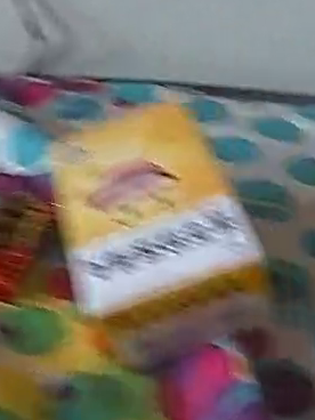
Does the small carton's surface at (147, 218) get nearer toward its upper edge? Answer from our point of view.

No.

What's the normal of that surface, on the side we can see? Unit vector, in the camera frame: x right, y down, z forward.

x=-0.28, y=-0.69, z=-0.67

